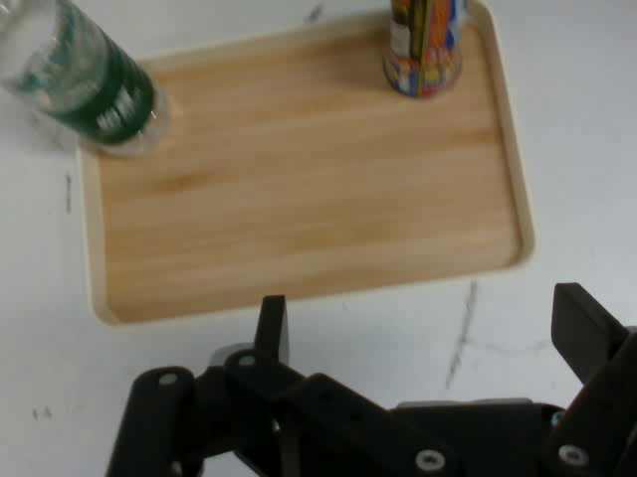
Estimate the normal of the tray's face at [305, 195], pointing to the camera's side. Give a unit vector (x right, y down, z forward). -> x=-0.13, y=-0.13, z=-0.98
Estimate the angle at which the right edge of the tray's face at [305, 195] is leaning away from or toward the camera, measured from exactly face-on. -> 9° toward the camera
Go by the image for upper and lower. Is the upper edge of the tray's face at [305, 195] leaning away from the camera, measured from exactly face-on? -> yes
